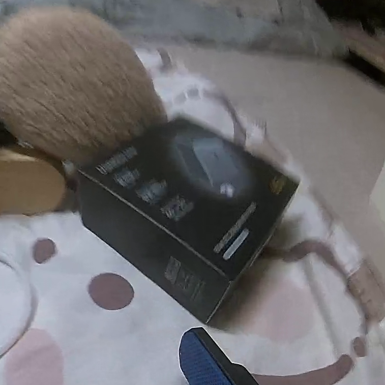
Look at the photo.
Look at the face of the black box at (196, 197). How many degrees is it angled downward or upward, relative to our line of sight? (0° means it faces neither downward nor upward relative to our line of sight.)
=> up by 47 degrees
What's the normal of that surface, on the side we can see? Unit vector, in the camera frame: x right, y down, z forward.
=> x=0.20, y=-0.72, z=-0.66
